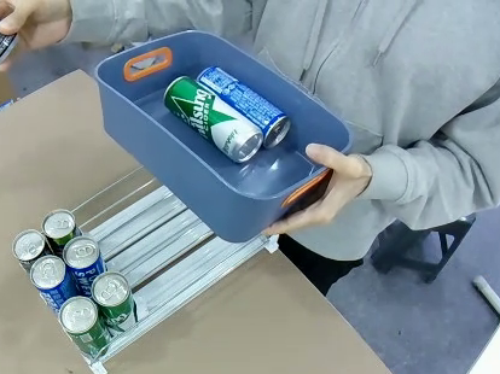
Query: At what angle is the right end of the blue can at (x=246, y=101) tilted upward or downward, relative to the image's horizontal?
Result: 37 deg down
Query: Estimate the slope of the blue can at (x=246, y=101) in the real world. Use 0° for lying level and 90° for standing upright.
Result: 4 deg
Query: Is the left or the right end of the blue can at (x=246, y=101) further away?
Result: left
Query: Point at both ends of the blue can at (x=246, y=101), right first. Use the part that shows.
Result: (x=287, y=134) and (x=203, y=70)
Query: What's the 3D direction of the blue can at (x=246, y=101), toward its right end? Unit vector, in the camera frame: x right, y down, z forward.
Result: (0.71, 0.64, -0.29)
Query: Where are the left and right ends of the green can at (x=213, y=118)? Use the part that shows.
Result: (x=168, y=86) and (x=257, y=152)
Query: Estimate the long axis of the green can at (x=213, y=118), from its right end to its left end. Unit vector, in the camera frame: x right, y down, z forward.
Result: (-0.72, -0.61, 0.34)
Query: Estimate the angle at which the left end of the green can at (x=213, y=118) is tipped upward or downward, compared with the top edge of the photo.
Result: 37 deg up
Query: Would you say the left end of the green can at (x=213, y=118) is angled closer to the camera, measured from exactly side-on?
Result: no
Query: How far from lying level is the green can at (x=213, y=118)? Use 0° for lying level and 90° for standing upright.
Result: 0 deg
